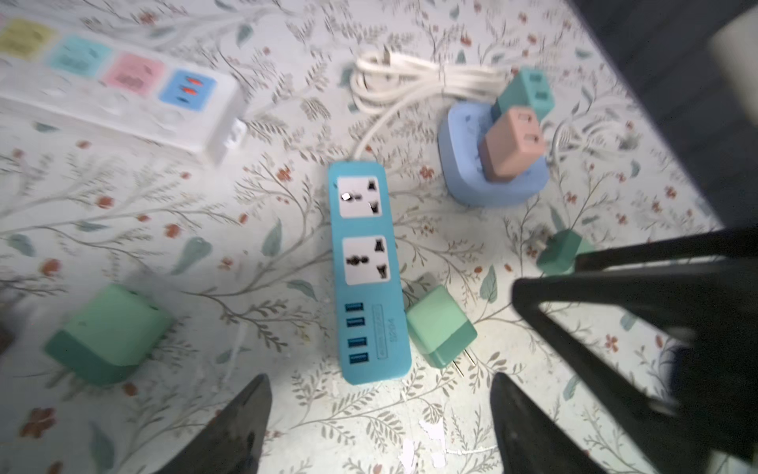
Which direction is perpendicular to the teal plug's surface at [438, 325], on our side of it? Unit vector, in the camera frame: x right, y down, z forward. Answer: [0.15, -0.37, -0.92]
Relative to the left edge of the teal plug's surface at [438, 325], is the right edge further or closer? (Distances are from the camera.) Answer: Further
